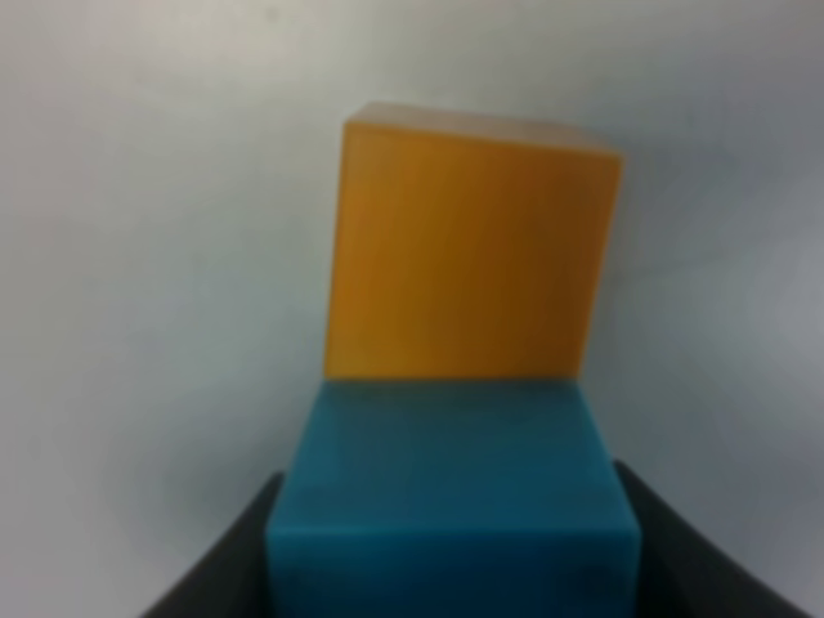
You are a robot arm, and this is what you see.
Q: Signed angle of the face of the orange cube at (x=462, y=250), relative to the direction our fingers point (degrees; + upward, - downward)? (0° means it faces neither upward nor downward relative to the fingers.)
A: 2
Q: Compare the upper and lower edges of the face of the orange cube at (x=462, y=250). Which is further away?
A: Lower.
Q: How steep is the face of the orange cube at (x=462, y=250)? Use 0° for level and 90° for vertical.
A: 2°.
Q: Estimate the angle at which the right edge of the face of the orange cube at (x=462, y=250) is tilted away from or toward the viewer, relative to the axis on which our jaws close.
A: Away by 1°.
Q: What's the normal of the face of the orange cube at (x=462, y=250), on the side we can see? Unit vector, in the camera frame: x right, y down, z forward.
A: x=0.05, y=0.36, z=-0.93
